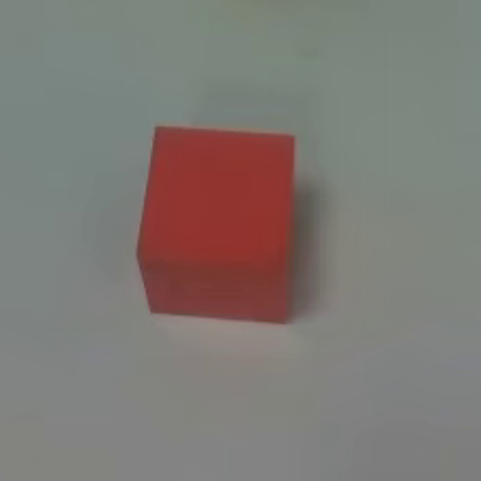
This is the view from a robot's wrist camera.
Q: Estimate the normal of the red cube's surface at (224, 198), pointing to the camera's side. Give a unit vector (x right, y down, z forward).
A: [-0.03, -0.38, -0.92]
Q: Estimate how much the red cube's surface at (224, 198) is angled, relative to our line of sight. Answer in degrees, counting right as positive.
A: -2
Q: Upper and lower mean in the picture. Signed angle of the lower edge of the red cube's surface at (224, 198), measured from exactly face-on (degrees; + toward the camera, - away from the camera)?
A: 24
